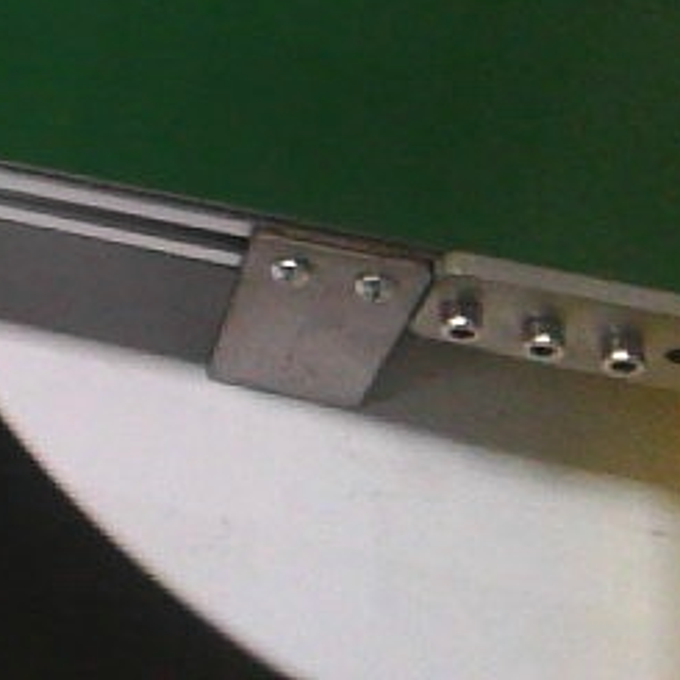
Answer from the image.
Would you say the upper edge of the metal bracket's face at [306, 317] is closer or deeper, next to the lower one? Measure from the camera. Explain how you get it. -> Normal (right, down, forward): x=-0.07, y=0.88, z=-0.47
Result: Closer
